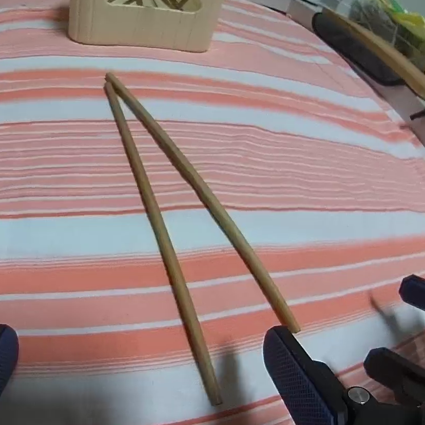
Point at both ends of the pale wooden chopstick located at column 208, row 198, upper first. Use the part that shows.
column 107, row 73 and column 297, row 332
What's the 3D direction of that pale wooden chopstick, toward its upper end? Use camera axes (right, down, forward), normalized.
x=-0.54, y=-0.75, z=0.37
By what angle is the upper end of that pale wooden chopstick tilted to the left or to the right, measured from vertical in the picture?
36 degrees to the left.
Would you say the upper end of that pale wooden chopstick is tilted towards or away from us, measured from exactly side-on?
Away from us.
